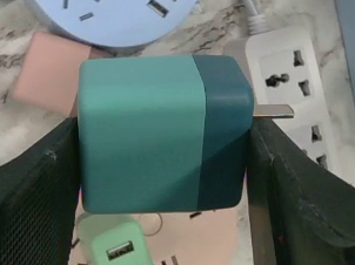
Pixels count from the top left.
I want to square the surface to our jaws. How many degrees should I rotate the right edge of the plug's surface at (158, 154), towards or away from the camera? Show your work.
Normal (right, down, forward): [0.12, 0.51, -0.85]
Line between the fingertips: [1.00, 0.00, -0.01]
Result: turn it 7° towards the camera
